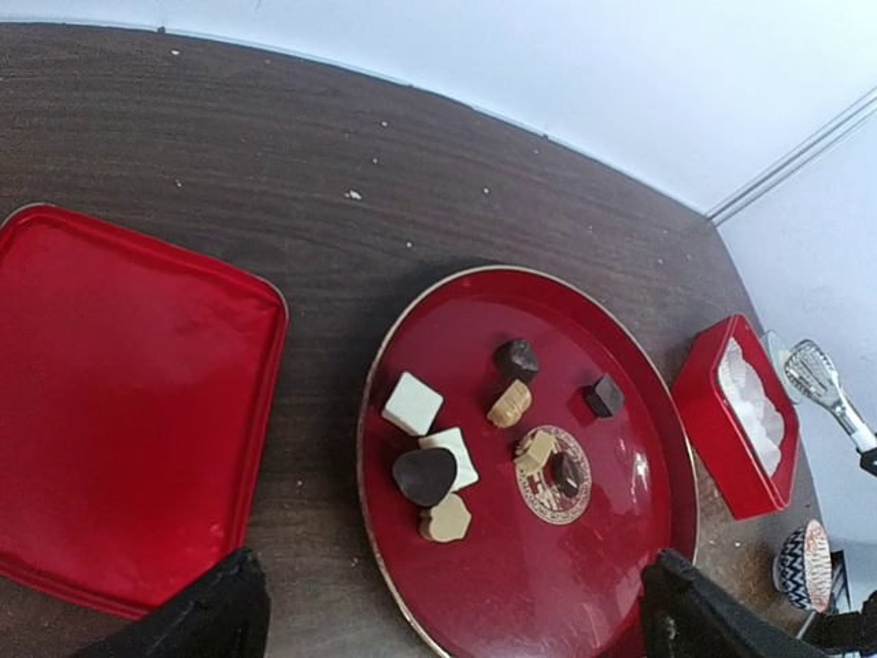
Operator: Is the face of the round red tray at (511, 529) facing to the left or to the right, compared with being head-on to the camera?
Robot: to the right
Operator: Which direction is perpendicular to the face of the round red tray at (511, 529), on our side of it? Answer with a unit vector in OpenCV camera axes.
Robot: x=0.49, y=-0.43, z=-0.76
